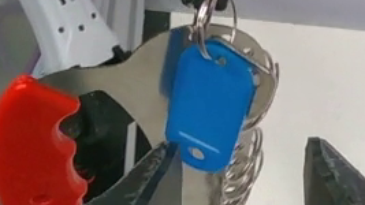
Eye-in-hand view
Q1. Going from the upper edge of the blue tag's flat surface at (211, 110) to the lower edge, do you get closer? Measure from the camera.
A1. No.

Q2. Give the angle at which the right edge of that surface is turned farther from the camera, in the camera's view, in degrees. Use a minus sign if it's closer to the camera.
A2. -6

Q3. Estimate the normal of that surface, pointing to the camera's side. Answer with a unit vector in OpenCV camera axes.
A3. x=-0.15, y=0.29, z=-0.94

